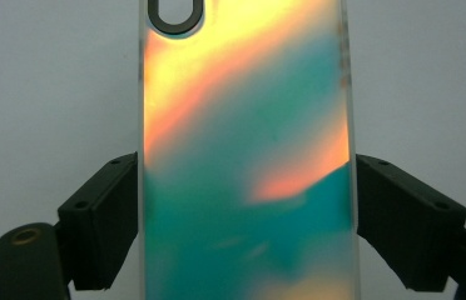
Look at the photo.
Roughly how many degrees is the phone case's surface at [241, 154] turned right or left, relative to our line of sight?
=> 5 degrees right
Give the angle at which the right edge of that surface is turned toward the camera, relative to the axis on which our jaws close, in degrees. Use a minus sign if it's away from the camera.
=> -1
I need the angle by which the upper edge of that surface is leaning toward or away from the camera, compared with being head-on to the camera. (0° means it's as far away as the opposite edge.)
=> 3 degrees away
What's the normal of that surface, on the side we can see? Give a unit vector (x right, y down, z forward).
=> [0.06, -0.07, -1.00]
